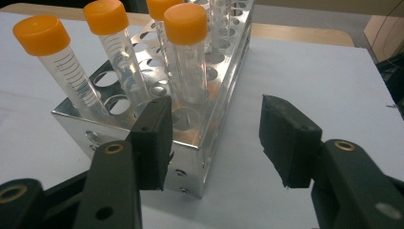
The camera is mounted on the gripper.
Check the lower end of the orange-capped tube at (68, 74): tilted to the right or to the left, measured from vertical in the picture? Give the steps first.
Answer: Ends: lower (98, 120); upper (29, 17)
Result: right
